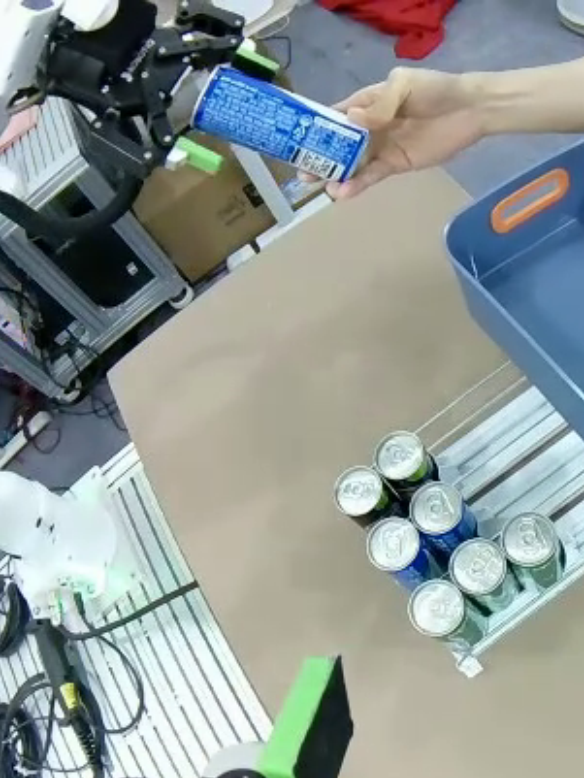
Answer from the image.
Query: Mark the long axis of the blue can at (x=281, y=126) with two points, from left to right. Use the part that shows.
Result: (x=201, y=94) and (x=360, y=160)
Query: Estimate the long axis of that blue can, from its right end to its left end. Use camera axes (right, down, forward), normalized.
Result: x=-0.93, y=-0.34, z=-0.12
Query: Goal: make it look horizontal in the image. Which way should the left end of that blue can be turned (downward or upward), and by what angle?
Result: turn it 22° down
